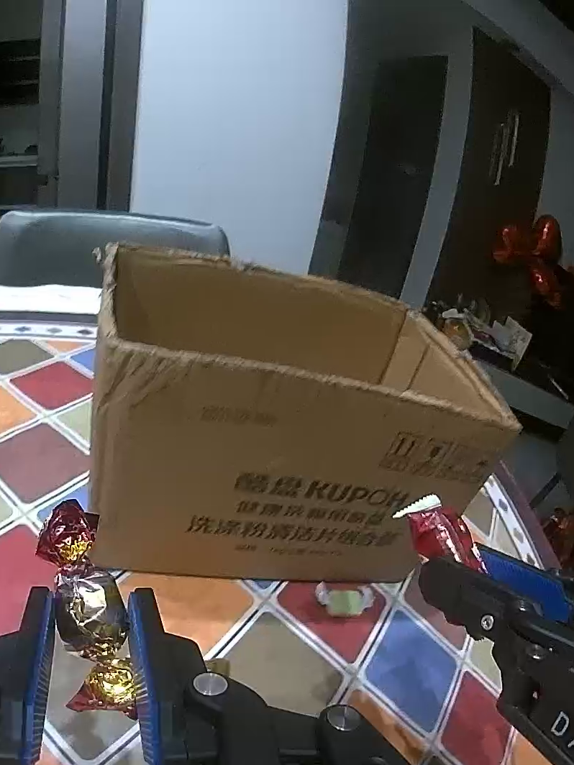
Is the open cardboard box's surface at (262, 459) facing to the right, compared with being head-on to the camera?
Yes.
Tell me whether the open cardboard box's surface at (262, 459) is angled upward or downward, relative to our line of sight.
Down.
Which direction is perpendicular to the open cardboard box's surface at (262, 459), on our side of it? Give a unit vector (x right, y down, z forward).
(0.24, 0.55, -0.80)
